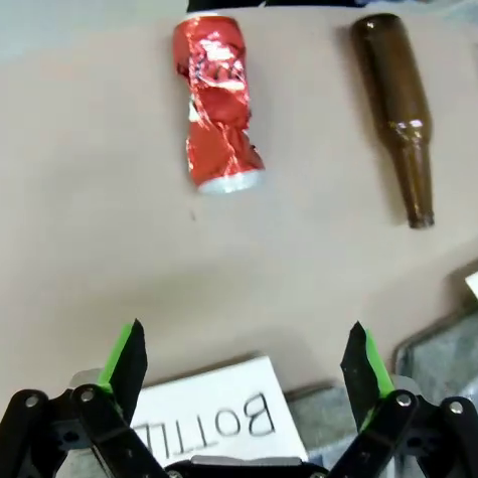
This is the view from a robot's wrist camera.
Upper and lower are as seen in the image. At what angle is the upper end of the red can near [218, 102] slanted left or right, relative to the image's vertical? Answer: 7 deg left.
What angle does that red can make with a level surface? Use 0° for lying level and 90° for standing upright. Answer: 1 deg.
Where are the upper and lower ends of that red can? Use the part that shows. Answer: [207, 14] and [229, 191]
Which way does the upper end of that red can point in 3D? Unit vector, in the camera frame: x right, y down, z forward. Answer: (-0.11, -0.99, -0.13)
